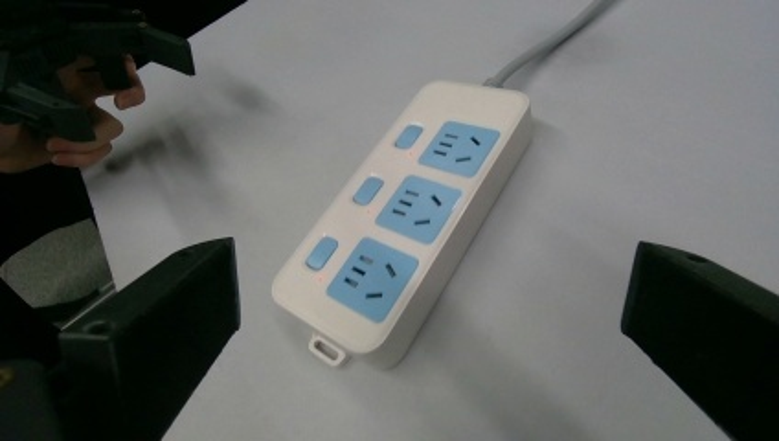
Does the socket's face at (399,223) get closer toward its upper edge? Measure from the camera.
No
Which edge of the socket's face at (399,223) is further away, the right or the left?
The left edge
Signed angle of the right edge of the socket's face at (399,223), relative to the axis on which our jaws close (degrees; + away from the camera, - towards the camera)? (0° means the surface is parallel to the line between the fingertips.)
-18
